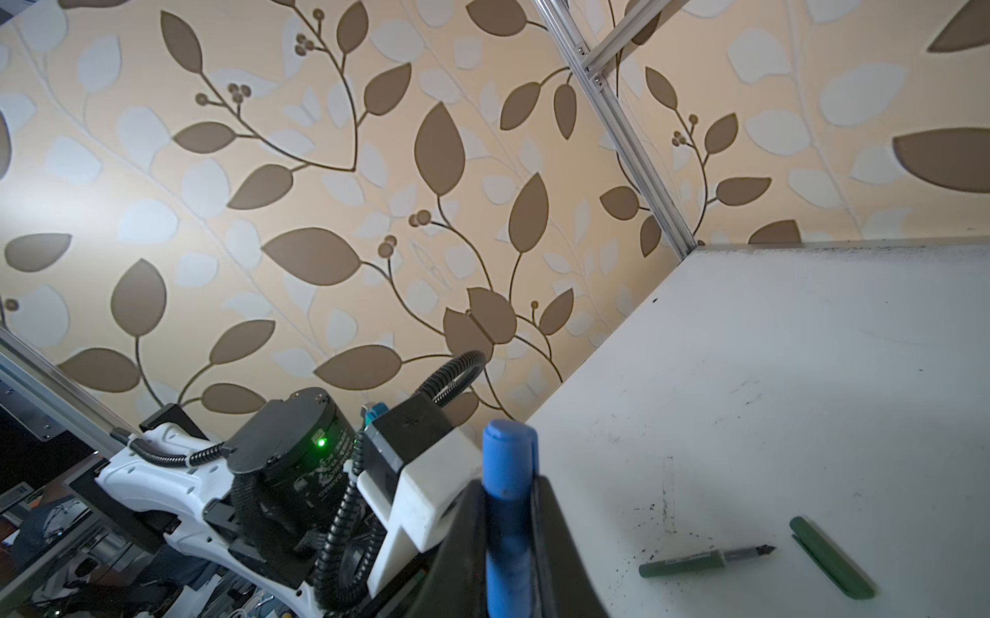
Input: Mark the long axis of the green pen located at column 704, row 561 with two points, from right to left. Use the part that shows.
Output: column 775, row 548 and column 639, row 572
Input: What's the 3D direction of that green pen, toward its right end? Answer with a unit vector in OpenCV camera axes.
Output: [0.75, -0.47, -0.48]
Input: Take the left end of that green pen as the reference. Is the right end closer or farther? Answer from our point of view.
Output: closer
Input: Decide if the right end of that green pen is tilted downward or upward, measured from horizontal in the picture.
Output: upward
